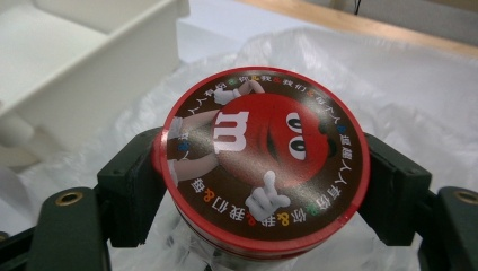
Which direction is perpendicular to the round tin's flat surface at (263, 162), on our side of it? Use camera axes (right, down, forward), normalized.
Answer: (0.05, -0.51, -0.86)
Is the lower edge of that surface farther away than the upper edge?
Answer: Nope.
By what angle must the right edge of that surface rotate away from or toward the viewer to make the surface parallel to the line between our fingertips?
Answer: Turn it 2° toward the viewer.
